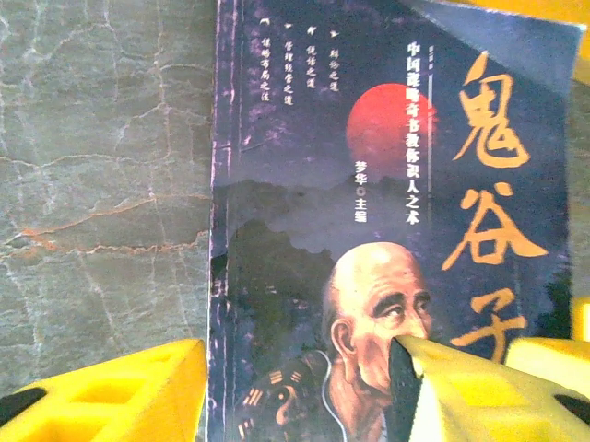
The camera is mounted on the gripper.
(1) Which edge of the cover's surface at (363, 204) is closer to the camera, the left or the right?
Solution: left
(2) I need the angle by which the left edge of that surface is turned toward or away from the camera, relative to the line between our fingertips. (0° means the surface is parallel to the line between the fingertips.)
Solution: toward by 18°
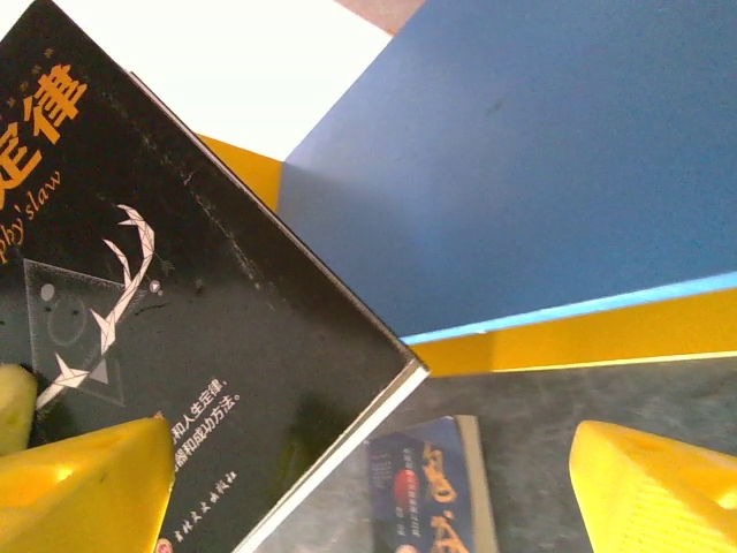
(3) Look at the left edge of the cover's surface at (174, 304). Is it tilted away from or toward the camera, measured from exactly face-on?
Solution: away
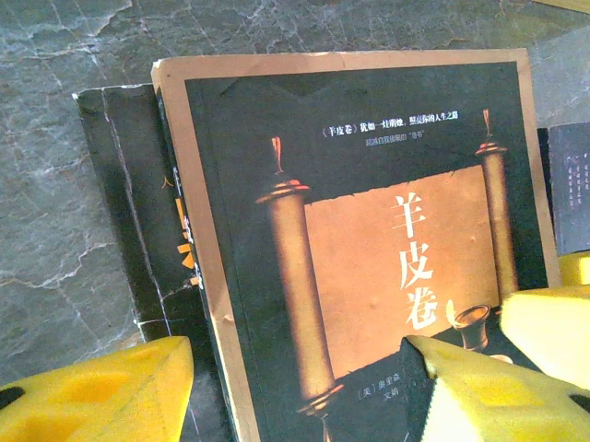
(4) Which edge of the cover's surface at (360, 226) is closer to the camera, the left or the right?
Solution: left
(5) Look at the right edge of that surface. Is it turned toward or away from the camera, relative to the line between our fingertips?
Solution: away
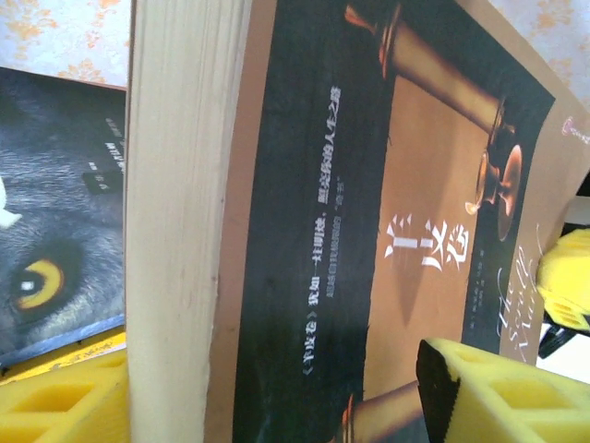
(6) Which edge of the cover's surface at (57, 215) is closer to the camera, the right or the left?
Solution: left
